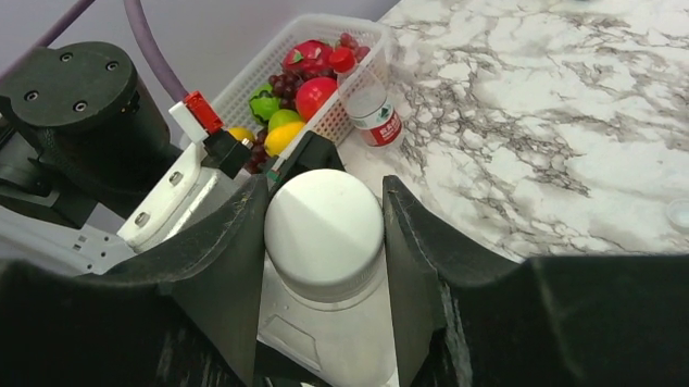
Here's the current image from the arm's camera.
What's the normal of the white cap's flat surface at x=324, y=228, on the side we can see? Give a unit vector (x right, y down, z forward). [-0.01, -0.46, -0.89]
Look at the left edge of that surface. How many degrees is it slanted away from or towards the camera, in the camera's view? Away by 3°.
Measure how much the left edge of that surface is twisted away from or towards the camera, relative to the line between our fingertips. 0°.
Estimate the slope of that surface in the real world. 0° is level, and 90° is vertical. 27°.
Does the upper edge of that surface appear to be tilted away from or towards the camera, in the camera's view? Away.
